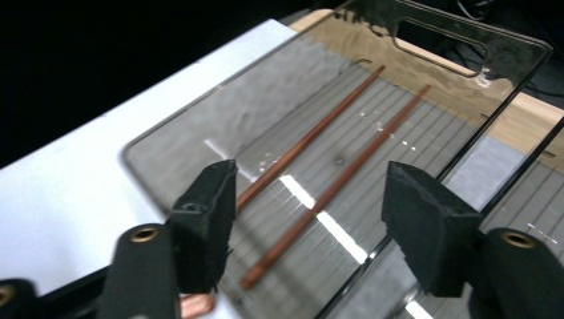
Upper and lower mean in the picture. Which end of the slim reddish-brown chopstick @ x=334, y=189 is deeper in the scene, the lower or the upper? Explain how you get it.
Ends: upper x=428, y=86; lower x=243, y=288
Axis, lower to upper (right, down, forward): x=0.68, y=-0.64, z=0.35
Result: Upper

